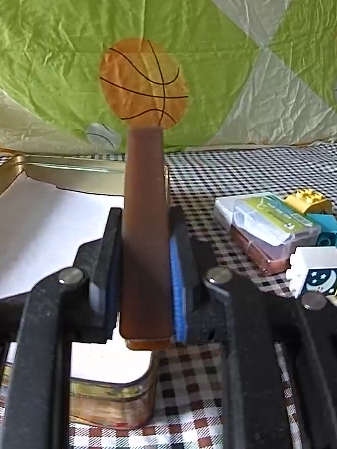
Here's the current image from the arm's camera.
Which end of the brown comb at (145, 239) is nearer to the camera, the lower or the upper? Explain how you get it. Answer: Ends: upper (145, 127); lower (144, 349)
Axis, lower to upper (right, down, forward): [-0.04, -0.88, 0.47]
Result: The lower end.
